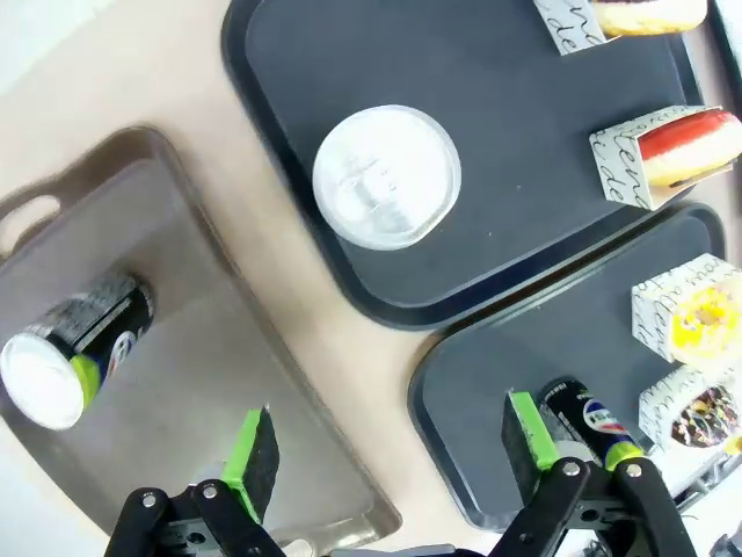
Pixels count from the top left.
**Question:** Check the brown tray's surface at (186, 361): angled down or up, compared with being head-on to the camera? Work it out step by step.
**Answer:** Normal (right, down, forward): [0.12, 0.31, -0.94]
Result: Down

